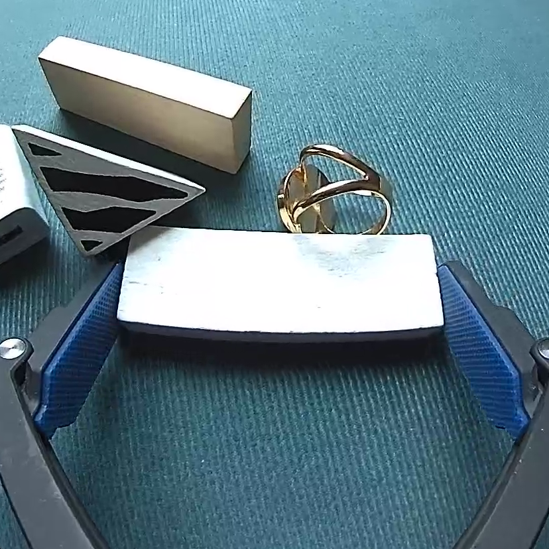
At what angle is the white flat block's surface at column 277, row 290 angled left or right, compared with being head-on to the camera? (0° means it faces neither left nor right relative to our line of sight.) Right by 3°
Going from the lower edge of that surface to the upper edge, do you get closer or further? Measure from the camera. Further
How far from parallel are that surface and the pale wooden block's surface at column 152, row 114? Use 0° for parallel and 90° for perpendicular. 87°
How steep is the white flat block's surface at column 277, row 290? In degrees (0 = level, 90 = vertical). 2°
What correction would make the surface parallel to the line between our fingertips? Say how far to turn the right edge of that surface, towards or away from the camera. Turn it towards the camera by 2°
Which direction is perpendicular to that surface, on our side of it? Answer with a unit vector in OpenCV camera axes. x=0.04, y=-0.34, z=-0.94
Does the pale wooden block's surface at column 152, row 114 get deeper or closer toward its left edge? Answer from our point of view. Deeper
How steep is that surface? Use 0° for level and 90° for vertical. 89°
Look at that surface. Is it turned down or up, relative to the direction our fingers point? Down
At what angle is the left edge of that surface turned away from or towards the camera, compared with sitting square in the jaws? Away from the camera by 22°
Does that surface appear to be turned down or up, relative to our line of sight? Down
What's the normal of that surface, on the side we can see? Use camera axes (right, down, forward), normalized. x=-0.38, y=0.85, z=-0.37
